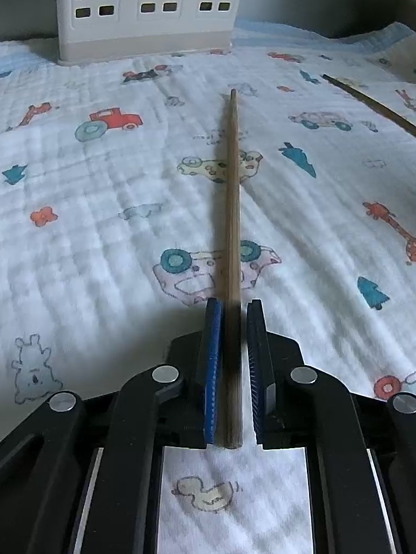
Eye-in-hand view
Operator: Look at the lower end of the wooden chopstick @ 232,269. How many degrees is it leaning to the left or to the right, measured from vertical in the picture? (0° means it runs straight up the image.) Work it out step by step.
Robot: Ends: lower 232,448; upper 233,88
Result: 0°
